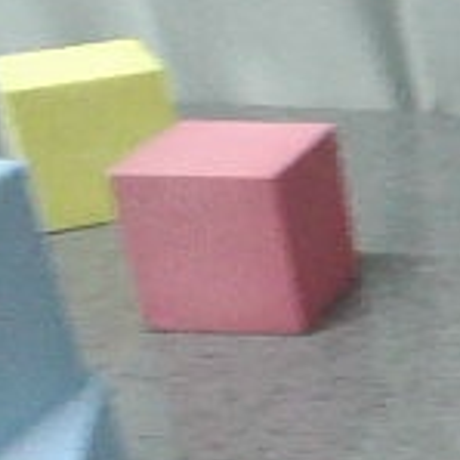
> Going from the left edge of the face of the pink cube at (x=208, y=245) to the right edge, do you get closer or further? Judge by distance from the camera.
Closer.
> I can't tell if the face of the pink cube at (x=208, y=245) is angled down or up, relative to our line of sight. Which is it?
Down.
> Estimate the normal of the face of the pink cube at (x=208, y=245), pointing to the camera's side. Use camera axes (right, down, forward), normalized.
[-0.38, 0.37, -0.85]
